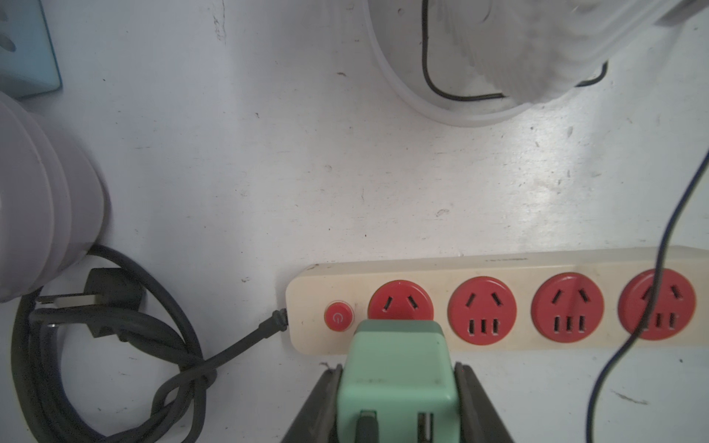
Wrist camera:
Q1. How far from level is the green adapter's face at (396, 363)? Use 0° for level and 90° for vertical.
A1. 86 deg.

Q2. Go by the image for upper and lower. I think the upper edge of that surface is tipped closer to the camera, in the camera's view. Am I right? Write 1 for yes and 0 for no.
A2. 0

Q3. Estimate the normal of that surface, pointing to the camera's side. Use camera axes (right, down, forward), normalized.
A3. [-0.05, -0.98, -0.19]

